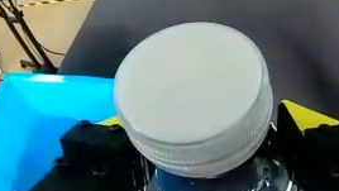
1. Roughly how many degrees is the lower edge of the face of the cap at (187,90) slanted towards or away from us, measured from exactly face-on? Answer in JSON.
{"direction": "towards", "degrees": 25}
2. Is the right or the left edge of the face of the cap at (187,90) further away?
Left
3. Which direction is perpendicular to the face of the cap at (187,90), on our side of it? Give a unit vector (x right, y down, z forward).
(-0.25, -0.40, -0.88)
